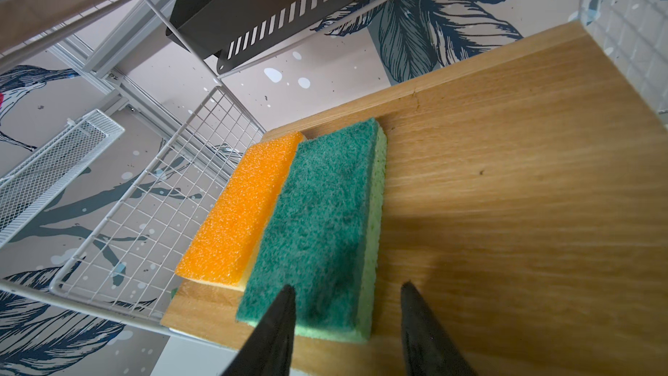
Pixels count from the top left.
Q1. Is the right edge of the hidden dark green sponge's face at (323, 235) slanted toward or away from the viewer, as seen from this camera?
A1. Toward the viewer

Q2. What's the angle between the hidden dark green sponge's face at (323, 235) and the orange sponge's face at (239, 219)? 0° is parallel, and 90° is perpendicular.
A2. 1 degree

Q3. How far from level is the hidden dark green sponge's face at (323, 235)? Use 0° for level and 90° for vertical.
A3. 0 degrees

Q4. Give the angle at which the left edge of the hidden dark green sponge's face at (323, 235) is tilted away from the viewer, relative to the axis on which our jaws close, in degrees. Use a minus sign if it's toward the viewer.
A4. 30

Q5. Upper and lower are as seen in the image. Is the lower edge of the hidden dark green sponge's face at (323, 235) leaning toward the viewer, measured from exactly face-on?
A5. Yep

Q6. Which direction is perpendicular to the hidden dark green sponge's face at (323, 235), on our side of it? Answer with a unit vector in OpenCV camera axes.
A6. x=-0.53, y=-0.55, z=-0.64

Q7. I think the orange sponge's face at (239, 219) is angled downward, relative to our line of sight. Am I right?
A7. Nope

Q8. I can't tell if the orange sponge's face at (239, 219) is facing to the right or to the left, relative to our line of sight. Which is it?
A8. To the left

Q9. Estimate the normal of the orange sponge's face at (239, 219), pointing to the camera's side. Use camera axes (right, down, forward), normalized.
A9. x=-0.53, y=-0.54, z=-0.65

